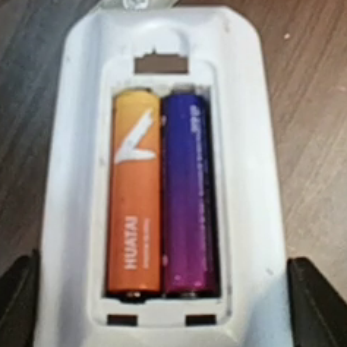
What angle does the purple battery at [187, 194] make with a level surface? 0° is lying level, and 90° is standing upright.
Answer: 24 deg
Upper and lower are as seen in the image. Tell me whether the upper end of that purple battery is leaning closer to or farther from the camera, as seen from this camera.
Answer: farther
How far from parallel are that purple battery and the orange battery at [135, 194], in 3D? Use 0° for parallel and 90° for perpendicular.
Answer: 1 deg
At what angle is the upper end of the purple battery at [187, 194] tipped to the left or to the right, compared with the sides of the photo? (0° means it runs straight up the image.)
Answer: 1 deg left
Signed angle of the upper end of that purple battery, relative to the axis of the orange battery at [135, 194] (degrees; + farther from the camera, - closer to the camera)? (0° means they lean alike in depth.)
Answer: 0
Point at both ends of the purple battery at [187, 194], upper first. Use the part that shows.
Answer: [185, 92] and [188, 295]
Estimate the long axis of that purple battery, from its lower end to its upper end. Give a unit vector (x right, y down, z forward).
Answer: (0.00, -0.93, 0.37)
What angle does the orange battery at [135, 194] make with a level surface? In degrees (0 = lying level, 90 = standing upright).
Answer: 24 deg
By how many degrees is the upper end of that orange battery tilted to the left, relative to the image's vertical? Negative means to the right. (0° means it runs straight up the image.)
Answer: -1
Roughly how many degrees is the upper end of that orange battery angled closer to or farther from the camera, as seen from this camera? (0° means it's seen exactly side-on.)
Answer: 20 deg farther
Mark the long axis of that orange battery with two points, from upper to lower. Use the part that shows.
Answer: [137, 91] and [133, 297]
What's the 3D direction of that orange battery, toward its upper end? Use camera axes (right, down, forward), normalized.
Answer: (-0.01, -0.93, 0.37)
